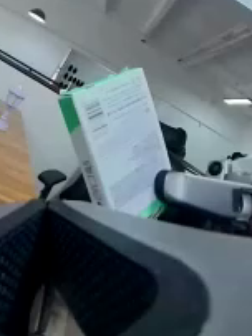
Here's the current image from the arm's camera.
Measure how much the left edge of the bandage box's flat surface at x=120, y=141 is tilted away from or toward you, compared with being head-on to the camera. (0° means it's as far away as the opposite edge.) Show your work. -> Normal (right, down, forward): [0.69, 0.11, -0.72]
Result: toward me by 42 degrees
